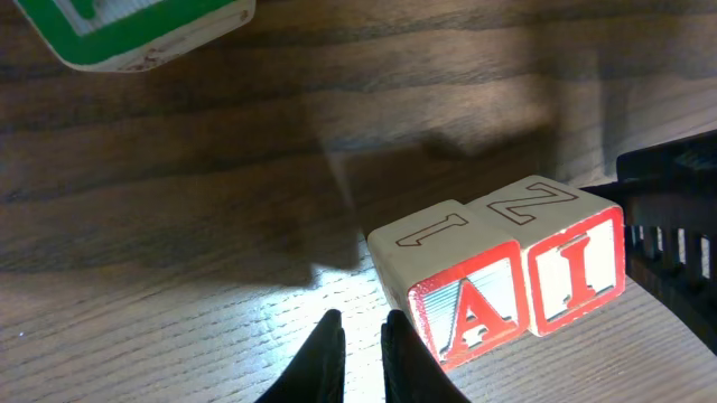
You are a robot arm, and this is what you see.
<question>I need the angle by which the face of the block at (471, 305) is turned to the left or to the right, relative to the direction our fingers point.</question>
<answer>15° to the right</answer>
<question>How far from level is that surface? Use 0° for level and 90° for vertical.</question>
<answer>3°</answer>
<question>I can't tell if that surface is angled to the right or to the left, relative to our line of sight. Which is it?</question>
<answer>To the right</answer>
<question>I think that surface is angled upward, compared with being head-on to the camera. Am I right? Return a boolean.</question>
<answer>False</answer>
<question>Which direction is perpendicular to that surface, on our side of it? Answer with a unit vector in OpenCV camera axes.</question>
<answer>[0.25, 0.27, -0.93]</answer>
